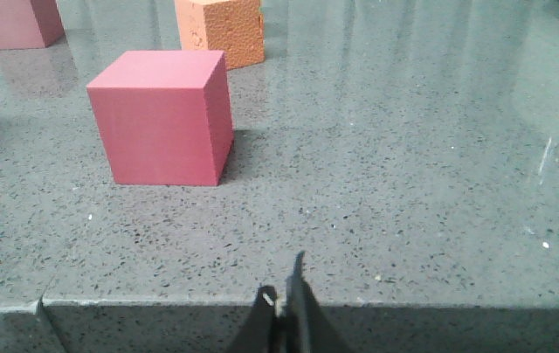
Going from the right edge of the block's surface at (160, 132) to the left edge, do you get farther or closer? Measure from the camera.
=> Farther
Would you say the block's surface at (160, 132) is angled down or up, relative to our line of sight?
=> Down
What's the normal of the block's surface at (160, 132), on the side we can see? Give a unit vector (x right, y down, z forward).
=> (-0.08, 0.53, -0.84)
